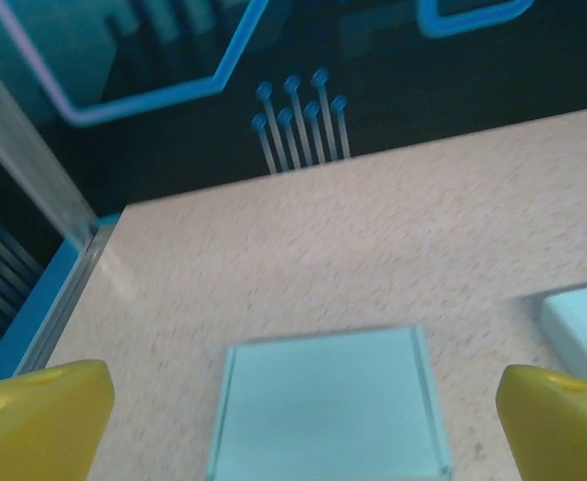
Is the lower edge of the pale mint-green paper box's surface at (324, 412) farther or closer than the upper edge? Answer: Closer
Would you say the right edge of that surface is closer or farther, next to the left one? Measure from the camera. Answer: Closer
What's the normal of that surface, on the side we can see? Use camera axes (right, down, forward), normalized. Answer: [-0.23, -0.72, -0.65]
